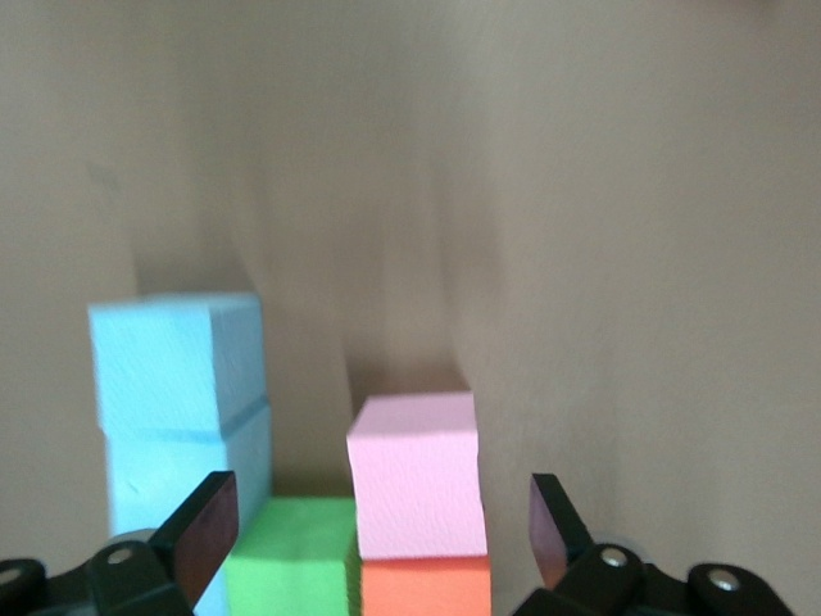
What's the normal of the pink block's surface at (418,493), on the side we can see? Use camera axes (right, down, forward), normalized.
(-0.08, 0.10, -0.99)

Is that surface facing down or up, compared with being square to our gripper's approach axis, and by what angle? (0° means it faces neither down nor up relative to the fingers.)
1 degree down

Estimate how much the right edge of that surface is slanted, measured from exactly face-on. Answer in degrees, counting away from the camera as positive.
-4

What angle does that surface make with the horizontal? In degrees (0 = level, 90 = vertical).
1 degree

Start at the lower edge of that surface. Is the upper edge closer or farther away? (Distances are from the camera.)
closer

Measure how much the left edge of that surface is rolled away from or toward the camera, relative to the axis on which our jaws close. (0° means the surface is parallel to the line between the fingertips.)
4 degrees away from the camera

